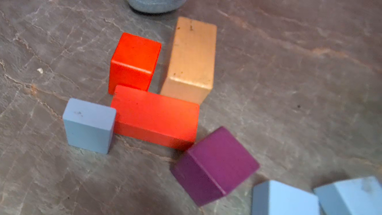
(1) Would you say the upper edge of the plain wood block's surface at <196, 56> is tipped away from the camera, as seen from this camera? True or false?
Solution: true
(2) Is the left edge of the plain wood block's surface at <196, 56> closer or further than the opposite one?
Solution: closer
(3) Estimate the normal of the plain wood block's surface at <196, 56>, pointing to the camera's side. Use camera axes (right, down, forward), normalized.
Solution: [0.40, -0.59, -0.70]
